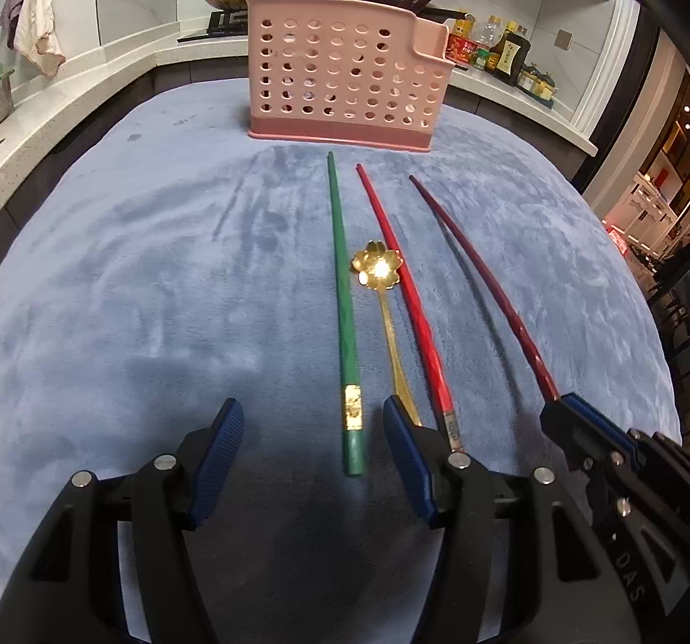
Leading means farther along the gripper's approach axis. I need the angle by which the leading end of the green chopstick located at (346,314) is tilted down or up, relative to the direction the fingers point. Up by 44 degrees.
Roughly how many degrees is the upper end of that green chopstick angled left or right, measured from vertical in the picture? Left by 4 degrees.
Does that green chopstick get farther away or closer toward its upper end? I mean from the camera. Farther away.
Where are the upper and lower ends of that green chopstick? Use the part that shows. (330,151) and (354,477)
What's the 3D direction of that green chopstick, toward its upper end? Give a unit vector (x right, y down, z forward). x=-0.06, y=-0.86, z=0.51
